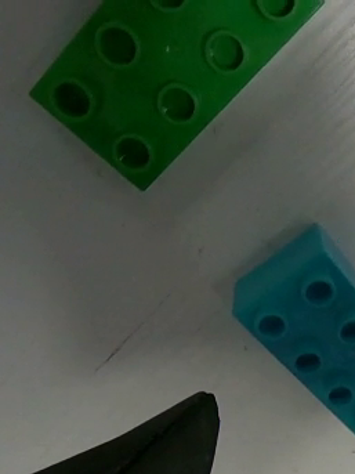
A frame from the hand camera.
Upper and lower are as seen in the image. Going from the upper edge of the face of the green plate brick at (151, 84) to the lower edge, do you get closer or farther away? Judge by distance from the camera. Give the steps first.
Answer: Normal (right, down, forward): (-0.10, 0.38, -0.92)
Result: farther away
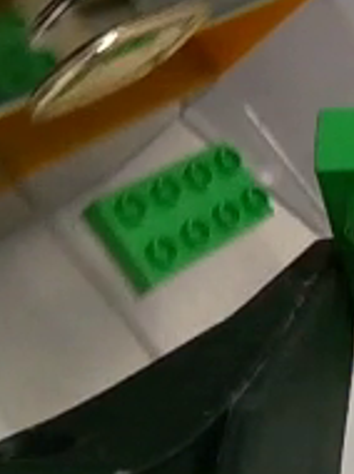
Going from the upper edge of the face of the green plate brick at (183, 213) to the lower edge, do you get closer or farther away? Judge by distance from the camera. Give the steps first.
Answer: Normal (right, down, forward): (0.53, -0.43, -0.73)
Result: closer
